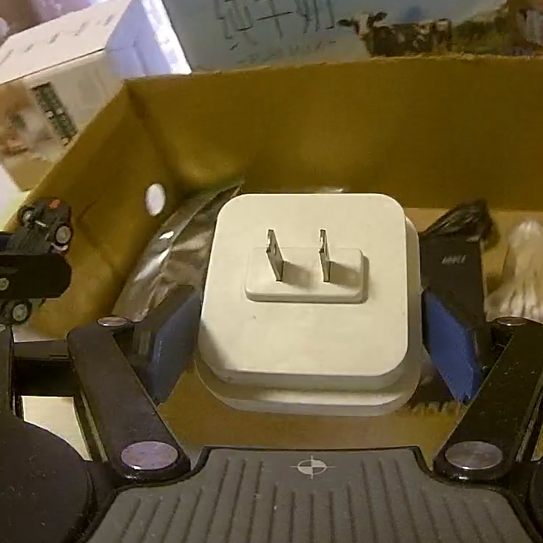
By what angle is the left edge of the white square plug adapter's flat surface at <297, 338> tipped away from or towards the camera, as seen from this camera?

Away from the camera by 11 degrees

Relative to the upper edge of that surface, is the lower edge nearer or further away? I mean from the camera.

Nearer

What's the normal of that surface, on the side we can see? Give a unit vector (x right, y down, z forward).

[-0.21, -0.51, -0.83]

